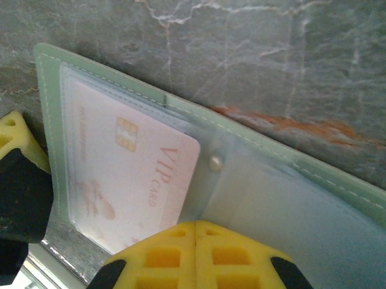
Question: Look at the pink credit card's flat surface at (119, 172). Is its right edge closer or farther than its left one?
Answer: closer

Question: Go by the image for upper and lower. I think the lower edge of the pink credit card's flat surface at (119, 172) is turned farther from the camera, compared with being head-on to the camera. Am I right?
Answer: yes

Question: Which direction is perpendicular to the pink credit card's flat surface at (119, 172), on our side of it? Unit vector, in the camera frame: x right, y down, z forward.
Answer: x=-0.46, y=0.38, z=-0.80

